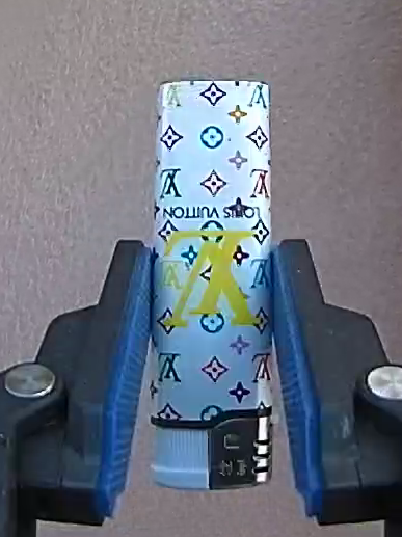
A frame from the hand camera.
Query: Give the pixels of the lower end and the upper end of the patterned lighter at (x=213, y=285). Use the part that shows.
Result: (x=221, y=489) and (x=206, y=80)
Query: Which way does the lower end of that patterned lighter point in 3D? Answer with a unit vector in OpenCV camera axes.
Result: x=0.03, y=1.00, z=-0.04
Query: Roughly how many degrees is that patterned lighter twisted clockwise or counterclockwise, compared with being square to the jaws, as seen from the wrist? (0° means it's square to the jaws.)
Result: Counterclockwise by 2 degrees
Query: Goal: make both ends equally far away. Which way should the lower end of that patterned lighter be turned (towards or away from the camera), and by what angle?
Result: Turn it away from the camera by 1 degree
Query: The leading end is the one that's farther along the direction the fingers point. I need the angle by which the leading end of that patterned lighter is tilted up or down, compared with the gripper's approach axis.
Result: Up by 57 degrees
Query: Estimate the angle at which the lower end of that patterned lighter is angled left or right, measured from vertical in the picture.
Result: Right by 2 degrees
